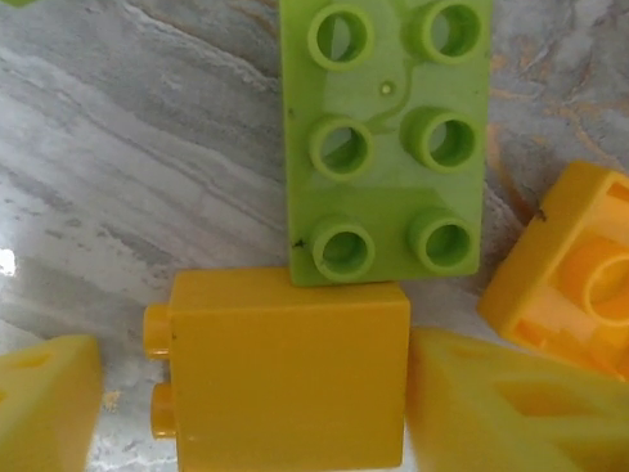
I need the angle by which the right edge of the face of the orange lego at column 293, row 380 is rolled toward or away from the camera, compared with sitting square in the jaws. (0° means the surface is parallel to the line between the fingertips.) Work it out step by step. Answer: Normal (right, down, forward): (0.15, 0.37, -0.92)
Line between the fingertips: (0.99, -0.03, 0.13)
Result: 1 deg away
